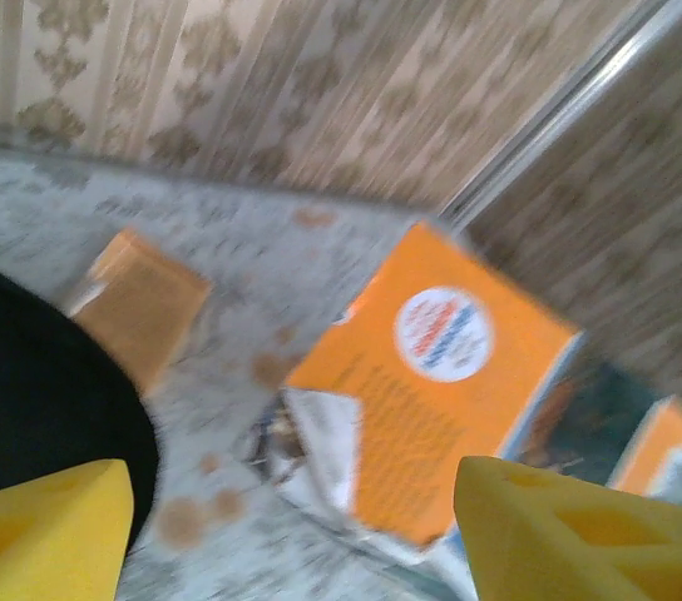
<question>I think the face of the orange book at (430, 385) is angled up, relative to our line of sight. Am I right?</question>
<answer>Yes.</answer>
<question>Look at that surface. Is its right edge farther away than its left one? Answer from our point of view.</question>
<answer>Yes.</answer>
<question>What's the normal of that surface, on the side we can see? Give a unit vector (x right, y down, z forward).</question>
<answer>[0.18, -0.34, -0.92]</answer>
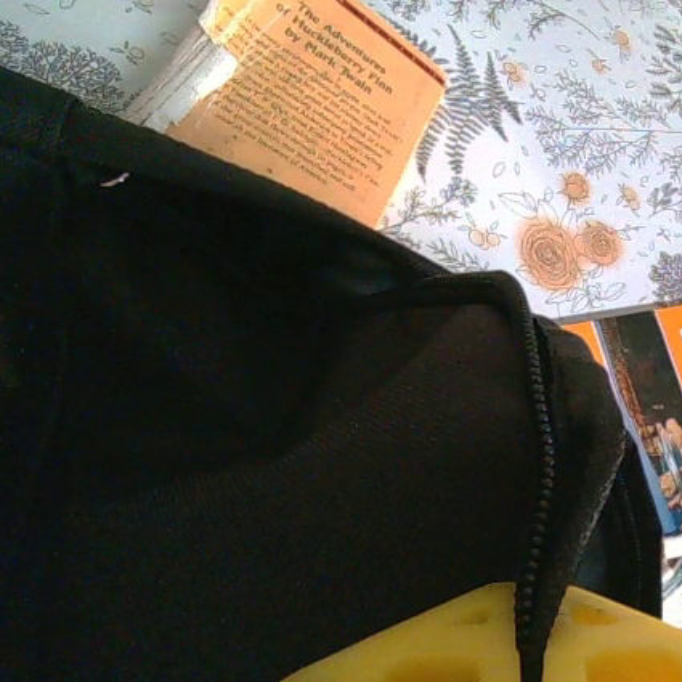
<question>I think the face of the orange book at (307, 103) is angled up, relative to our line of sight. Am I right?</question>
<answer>Yes.</answer>
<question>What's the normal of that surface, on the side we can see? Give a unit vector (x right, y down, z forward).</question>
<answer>[0.33, -0.26, -0.91]</answer>
